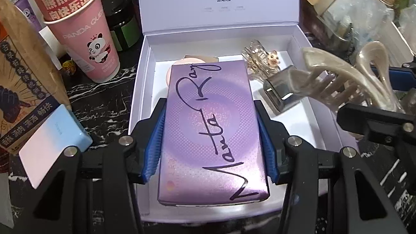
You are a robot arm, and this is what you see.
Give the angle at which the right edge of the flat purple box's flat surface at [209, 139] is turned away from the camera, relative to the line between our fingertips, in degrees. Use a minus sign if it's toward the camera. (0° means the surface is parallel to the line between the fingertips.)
-2
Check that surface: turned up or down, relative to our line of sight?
Up.
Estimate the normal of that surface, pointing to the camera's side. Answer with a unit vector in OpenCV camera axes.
(-0.02, -0.48, -0.88)
